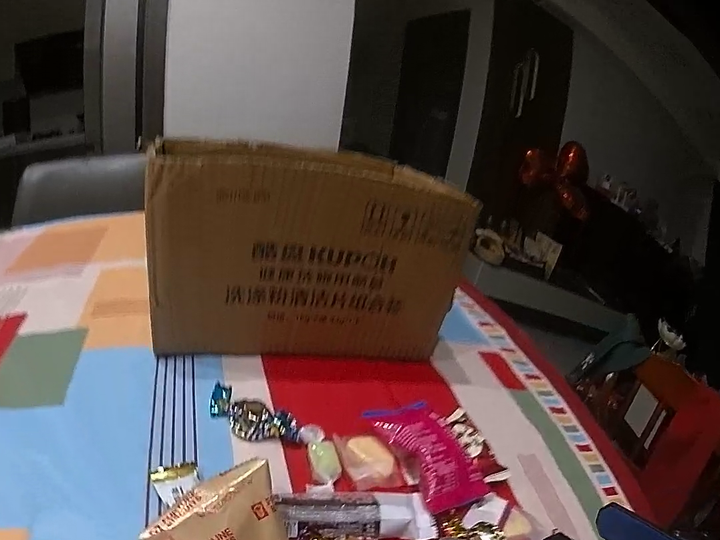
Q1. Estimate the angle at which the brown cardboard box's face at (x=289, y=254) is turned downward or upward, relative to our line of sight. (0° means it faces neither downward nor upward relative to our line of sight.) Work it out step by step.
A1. Normal (right, down, forward): (0.32, 0.42, -0.85)
Result: down by 23 deg

